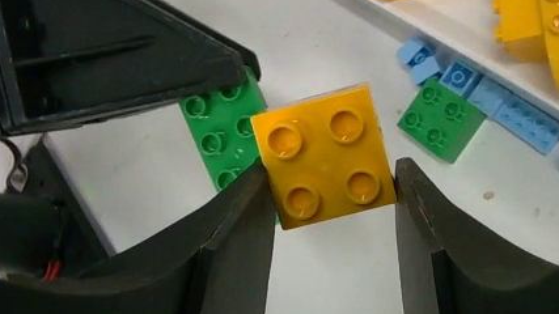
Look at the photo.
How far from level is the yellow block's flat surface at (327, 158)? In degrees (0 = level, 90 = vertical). 40°
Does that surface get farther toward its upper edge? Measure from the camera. No
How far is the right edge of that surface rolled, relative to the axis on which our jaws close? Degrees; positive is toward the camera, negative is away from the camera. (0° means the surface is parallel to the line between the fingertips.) 1
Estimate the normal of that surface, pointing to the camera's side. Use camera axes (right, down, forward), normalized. [-0.16, 0.24, -0.96]
